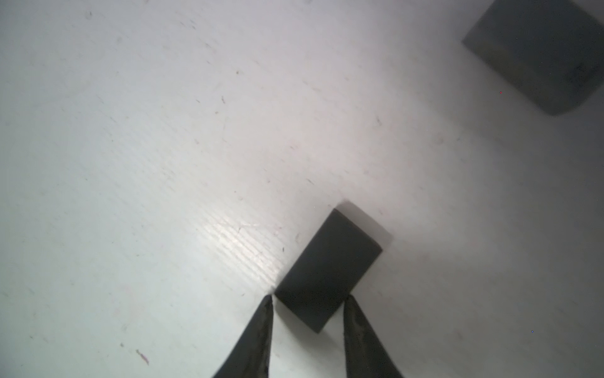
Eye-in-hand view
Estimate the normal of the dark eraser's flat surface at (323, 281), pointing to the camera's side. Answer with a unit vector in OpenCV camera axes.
x=-0.23, y=0.12, z=-0.97
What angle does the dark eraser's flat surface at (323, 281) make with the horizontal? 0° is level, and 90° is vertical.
5 degrees
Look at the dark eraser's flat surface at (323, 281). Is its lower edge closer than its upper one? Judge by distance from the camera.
Nope
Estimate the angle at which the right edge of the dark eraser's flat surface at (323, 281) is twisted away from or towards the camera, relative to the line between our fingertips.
12 degrees towards the camera
